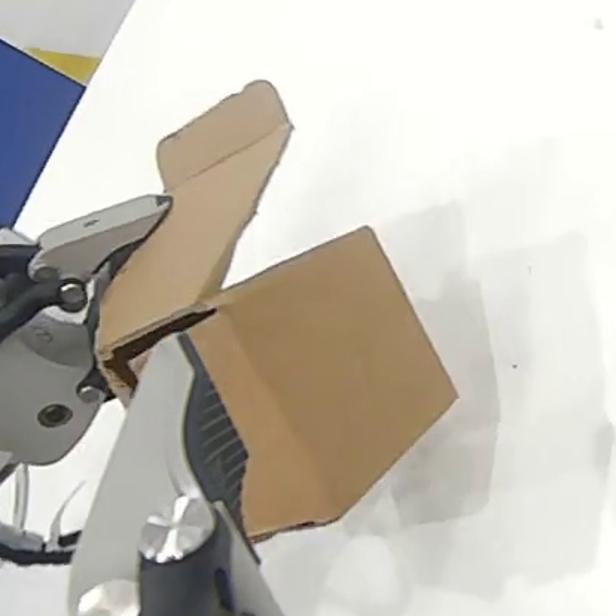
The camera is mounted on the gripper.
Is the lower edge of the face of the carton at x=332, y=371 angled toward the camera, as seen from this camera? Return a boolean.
True
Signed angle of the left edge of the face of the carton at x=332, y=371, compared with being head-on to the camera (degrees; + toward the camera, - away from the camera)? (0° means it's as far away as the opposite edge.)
39
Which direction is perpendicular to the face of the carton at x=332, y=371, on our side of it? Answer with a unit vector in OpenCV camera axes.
[0.60, -0.21, -0.77]
